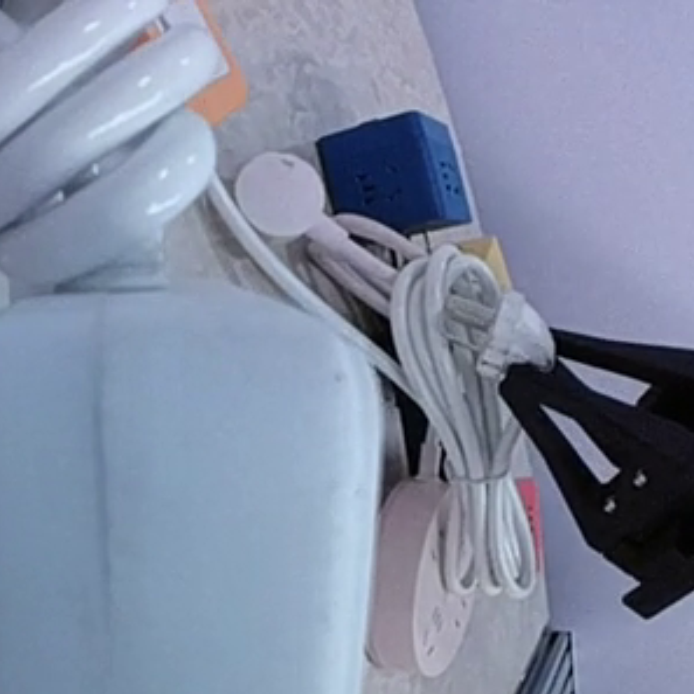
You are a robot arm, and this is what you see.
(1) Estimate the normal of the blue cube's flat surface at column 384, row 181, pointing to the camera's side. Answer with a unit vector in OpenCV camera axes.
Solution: x=-0.39, y=0.12, z=-0.91
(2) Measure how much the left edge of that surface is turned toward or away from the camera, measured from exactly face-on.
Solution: 21° away
